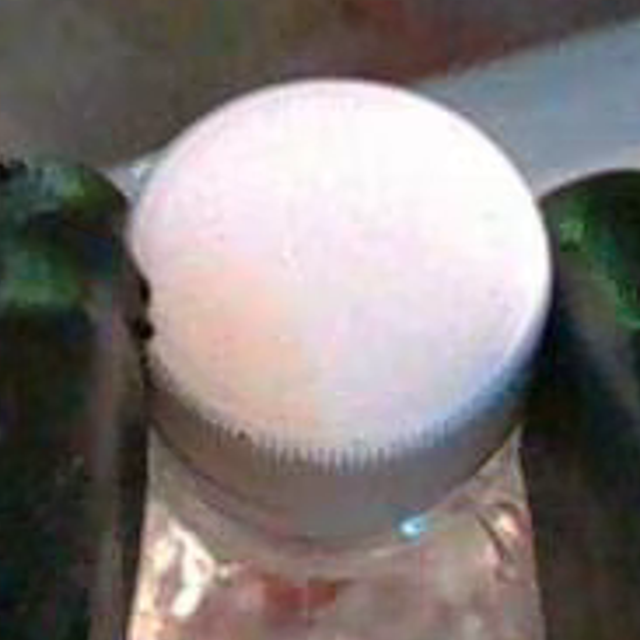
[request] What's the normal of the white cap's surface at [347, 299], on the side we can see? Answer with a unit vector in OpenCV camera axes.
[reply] (0.01, -0.43, -0.90)
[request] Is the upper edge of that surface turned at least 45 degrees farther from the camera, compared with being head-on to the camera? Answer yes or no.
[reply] no
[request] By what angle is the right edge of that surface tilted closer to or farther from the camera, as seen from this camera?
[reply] 2 degrees farther from the camera
